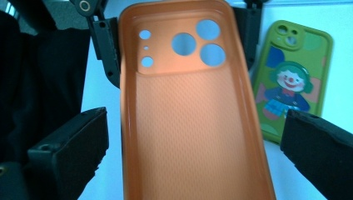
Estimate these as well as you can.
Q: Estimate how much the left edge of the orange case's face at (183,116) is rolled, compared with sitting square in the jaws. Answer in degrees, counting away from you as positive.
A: 0
